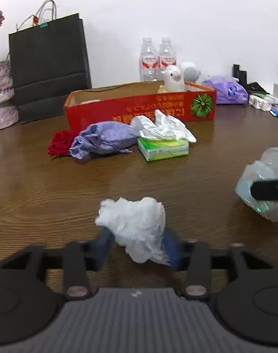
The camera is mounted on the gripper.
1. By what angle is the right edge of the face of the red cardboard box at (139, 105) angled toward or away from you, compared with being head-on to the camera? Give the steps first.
Normal (right, down, forward): (0.22, 0.56, -0.80)
Result: 13° away
